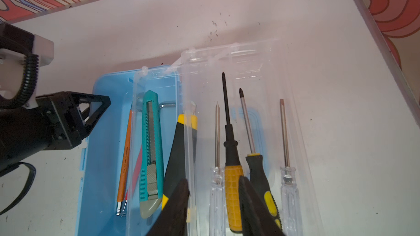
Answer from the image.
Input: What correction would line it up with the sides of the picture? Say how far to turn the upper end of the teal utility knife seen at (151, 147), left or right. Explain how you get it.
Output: Ends: upper (150, 90); lower (152, 216)
Result: Turn it 1° right.
